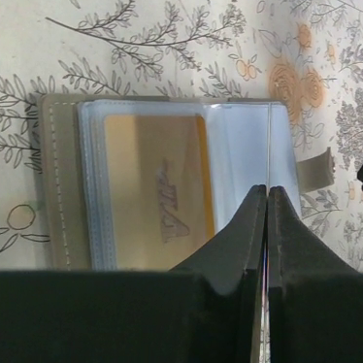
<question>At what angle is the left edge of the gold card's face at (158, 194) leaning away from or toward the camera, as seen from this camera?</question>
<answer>42° toward.</answer>
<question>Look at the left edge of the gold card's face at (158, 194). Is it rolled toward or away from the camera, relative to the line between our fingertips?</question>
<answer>Toward.</answer>
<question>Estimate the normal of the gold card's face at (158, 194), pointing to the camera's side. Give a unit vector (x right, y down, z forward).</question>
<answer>x=0.71, y=-0.02, z=-0.71</answer>
